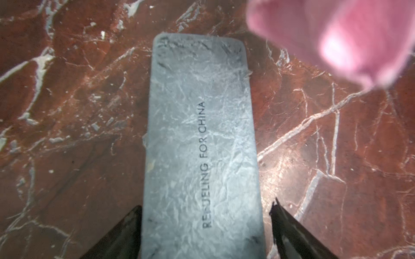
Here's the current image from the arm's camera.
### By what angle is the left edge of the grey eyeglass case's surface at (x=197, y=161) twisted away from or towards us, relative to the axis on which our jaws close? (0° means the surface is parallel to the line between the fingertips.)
7 deg towards.

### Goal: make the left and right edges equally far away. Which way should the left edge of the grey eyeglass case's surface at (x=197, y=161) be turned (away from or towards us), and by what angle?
Turn it 3 deg away from us.

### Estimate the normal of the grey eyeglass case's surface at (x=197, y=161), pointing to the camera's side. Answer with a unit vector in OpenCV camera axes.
[0.11, -0.23, -0.97]

